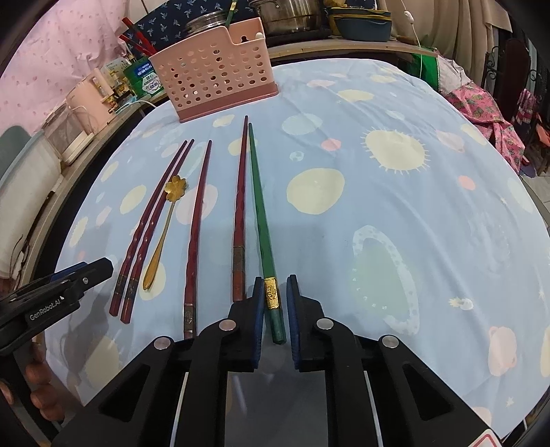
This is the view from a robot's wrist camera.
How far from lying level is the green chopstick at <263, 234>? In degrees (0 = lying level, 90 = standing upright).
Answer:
0 degrees
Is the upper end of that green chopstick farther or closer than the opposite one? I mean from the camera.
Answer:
farther
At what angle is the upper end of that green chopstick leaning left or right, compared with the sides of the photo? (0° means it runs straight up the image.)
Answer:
8 degrees left
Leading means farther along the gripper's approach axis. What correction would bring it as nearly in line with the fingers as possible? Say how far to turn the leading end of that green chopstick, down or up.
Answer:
turn it 40 degrees down
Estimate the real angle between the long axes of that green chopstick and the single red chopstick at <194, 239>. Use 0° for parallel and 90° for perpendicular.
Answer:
2 degrees
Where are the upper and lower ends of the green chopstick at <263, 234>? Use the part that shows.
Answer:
<249, 123> and <280, 344>
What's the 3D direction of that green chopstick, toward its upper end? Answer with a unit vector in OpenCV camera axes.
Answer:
(-0.14, -0.79, 0.60)
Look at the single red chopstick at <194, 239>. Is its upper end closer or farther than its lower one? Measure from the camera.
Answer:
farther
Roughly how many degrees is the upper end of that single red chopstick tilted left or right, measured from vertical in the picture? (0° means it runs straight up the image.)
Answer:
6 degrees right
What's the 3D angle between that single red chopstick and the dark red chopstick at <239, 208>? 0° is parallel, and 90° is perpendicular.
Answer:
3 degrees
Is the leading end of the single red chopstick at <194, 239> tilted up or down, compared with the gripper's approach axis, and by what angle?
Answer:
40 degrees up
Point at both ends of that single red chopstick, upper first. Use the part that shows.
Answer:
<210, 140> and <190, 339>
